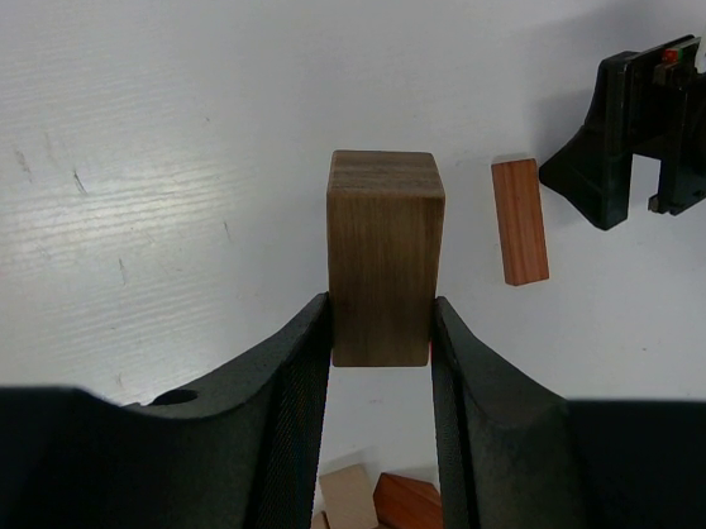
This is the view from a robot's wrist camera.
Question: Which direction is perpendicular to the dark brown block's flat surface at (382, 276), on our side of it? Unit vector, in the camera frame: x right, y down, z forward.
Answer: (-0.06, 0.51, -0.86)

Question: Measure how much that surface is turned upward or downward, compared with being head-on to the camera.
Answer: Down by 32°

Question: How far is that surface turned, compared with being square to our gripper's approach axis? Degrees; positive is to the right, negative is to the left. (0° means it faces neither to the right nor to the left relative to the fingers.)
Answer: 2

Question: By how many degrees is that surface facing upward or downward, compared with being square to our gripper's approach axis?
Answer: Up by 22°

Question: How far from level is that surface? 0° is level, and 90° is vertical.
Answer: 29°

